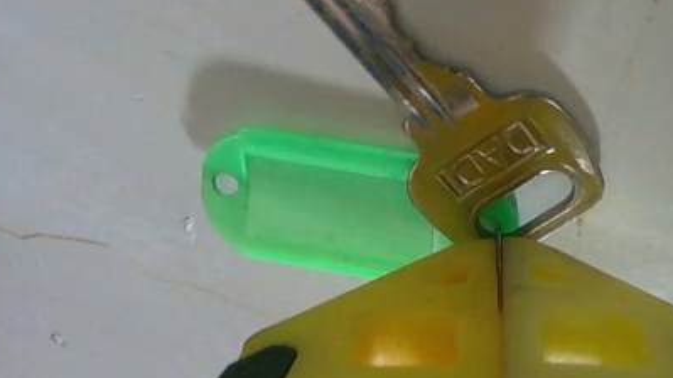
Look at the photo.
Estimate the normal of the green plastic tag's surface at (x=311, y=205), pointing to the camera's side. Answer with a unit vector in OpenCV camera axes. [-0.37, 0.57, -0.73]
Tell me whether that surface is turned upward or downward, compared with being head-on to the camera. down
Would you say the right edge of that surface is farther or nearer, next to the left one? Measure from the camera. nearer
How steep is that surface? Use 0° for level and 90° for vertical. 3°
